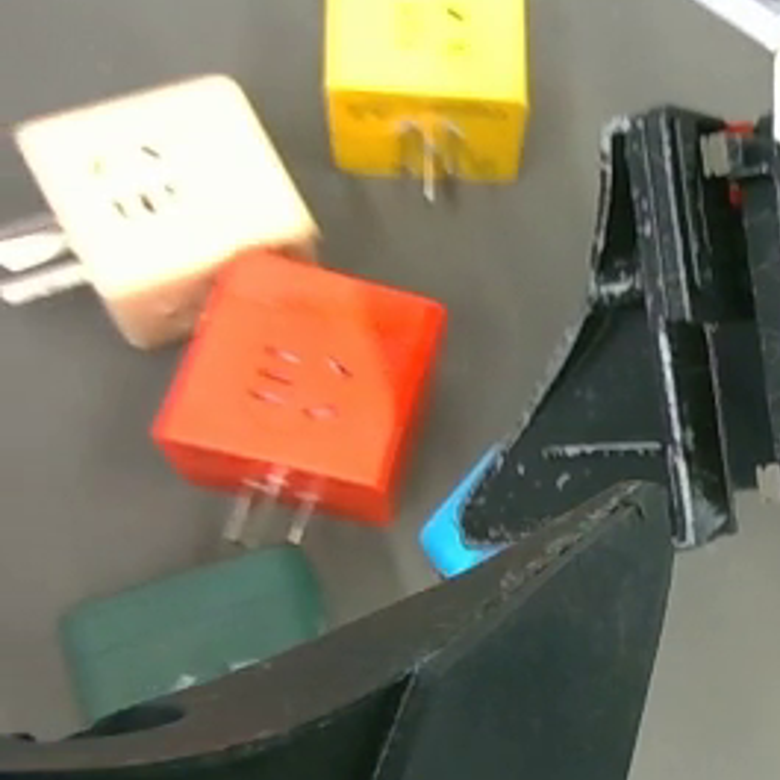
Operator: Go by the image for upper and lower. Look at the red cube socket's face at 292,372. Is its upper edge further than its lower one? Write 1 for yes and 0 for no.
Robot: 1
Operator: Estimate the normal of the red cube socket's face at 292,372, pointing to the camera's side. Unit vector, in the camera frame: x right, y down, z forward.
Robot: (0.00, -0.30, -0.95)
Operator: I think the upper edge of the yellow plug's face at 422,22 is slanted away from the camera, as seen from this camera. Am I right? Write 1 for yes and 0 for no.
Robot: 1
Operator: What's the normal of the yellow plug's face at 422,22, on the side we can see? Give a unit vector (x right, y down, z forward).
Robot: (-0.03, -0.23, -0.97)
